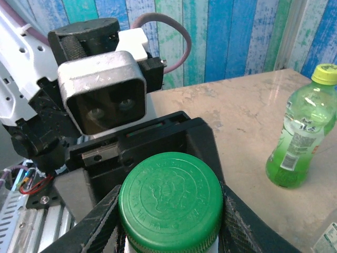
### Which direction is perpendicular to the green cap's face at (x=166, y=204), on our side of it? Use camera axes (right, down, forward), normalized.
(-0.06, -0.64, -0.77)

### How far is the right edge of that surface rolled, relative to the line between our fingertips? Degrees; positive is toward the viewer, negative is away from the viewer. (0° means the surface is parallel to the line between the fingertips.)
2

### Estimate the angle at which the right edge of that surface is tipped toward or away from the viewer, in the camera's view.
4° toward

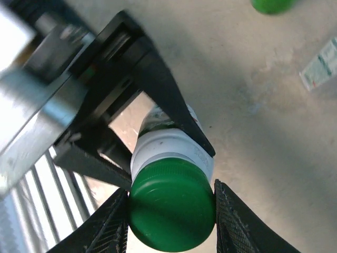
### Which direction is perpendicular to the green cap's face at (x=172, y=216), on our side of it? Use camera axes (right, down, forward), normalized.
(-0.04, 0.21, -0.98)

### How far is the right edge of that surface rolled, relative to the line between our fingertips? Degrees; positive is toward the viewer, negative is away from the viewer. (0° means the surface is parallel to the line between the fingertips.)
1

